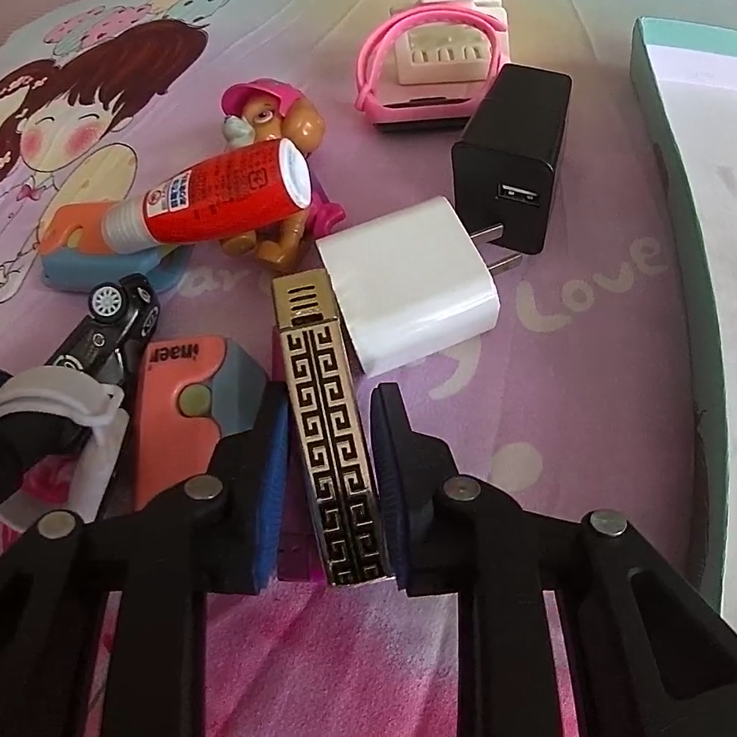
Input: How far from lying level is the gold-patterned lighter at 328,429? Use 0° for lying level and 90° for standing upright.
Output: 5 degrees
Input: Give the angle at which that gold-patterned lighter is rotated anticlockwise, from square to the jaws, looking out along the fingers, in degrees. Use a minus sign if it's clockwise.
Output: 15
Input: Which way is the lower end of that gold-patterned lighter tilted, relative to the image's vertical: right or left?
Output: right
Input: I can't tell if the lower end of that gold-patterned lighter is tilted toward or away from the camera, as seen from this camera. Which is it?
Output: toward the camera
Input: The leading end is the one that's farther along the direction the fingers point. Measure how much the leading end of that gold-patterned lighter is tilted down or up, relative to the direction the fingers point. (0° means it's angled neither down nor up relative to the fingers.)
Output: 45 degrees up
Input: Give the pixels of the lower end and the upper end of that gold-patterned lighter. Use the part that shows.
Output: 360,583 and 298,273
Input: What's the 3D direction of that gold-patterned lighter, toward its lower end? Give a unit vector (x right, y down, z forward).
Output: x=0.22, y=0.93, z=-0.29
